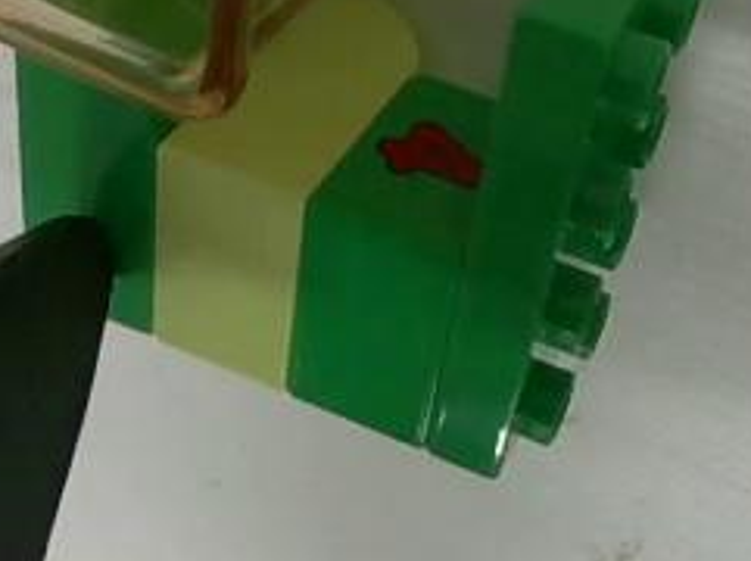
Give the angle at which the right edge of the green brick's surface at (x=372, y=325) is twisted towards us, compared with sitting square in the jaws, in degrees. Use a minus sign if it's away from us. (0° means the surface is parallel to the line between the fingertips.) 23
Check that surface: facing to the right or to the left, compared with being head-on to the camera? to the left
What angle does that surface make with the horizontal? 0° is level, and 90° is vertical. 6°
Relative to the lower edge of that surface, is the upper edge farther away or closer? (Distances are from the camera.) closer
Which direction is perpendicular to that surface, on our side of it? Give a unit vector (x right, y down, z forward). (-0.47, 0.50, -0.73)
